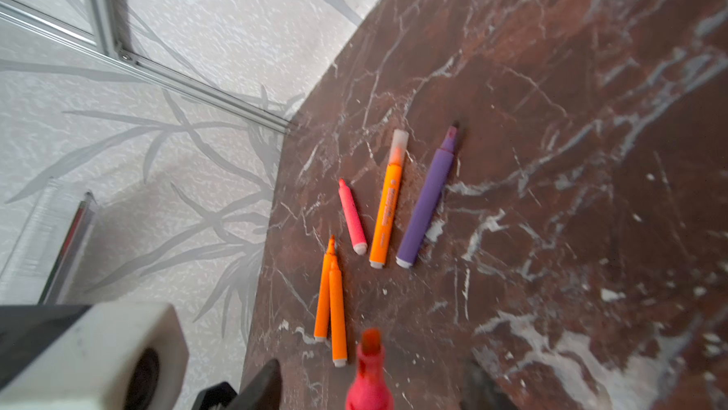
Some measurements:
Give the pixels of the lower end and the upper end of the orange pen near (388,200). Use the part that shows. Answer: (375,268) and (402,129)
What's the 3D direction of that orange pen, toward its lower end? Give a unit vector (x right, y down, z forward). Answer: (-0.21, 0.97, -0.15)
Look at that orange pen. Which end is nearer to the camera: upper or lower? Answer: The lower end
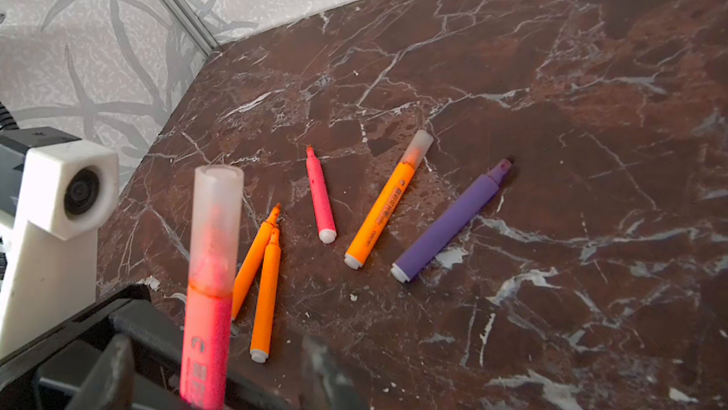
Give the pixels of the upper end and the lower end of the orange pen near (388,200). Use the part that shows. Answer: (427,132) and (349,266)
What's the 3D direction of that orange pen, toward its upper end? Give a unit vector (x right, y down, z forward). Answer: (0.50, -0.80, 0.32)
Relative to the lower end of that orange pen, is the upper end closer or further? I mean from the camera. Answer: Further
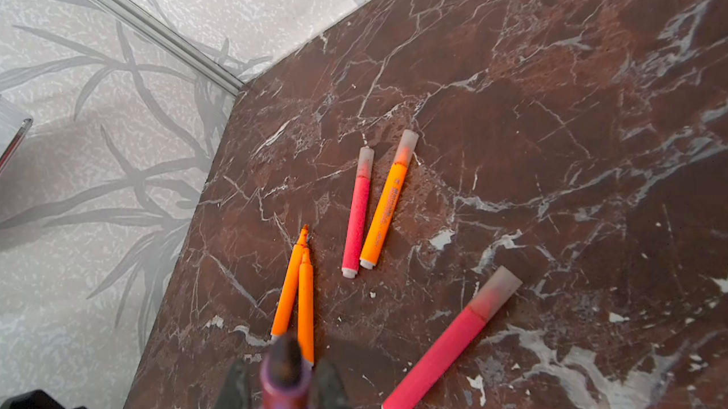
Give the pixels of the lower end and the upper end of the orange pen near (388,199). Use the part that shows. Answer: (365,267) and (412,131)
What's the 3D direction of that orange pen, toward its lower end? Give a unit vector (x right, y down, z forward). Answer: (-0.35, 0.91, -0.23)
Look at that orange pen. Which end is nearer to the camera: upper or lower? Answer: The lower end
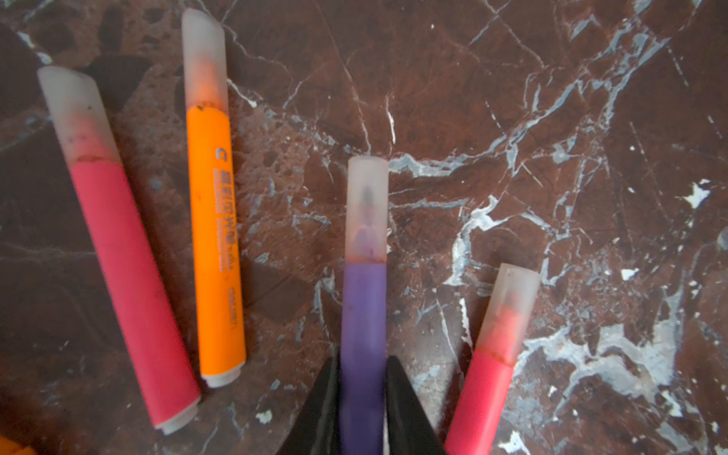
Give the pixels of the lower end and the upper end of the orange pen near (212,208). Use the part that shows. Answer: (224,385) and (200,11)
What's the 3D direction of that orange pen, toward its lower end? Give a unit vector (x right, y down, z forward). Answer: (0.10, 0.99, -0.05)
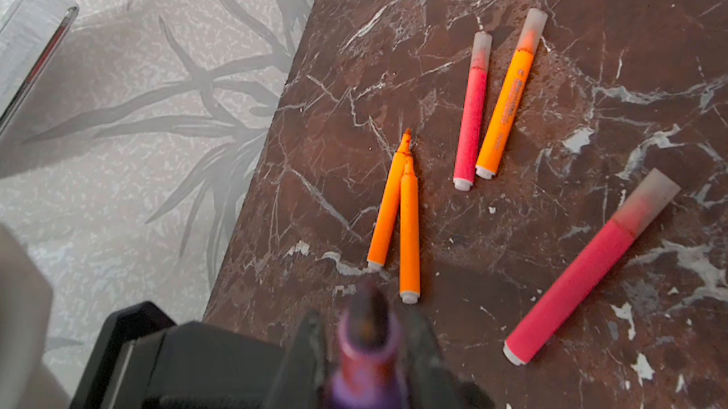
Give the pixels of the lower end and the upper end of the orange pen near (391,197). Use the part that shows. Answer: (374,269) and (407,129)
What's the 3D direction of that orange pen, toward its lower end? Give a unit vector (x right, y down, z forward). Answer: (-0.27, 0.95, -0.14)
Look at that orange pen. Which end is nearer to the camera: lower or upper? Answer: The lower end
